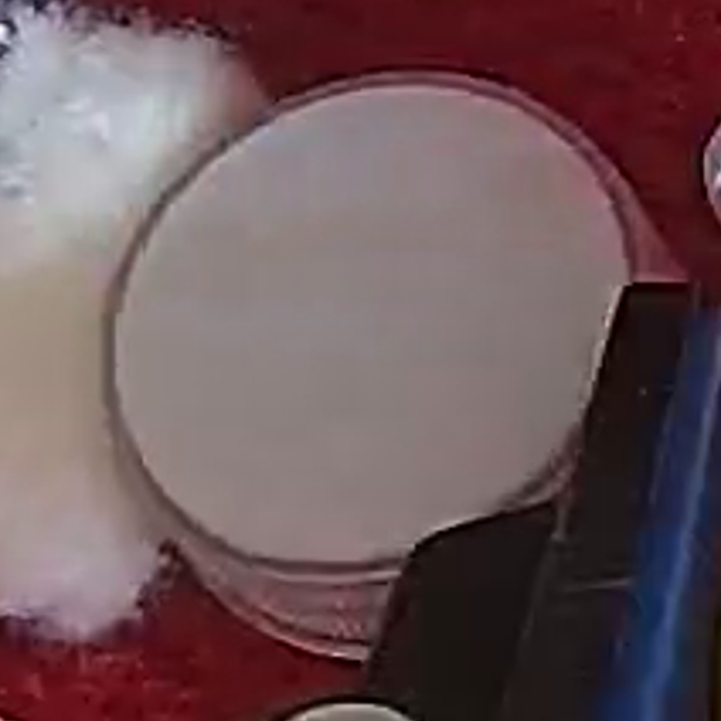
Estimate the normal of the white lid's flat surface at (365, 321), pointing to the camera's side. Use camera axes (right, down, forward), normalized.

x=-0.28, y=-0.44, z=-0.85

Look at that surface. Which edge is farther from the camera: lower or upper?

Upper

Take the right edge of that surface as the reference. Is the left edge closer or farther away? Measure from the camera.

Farther away

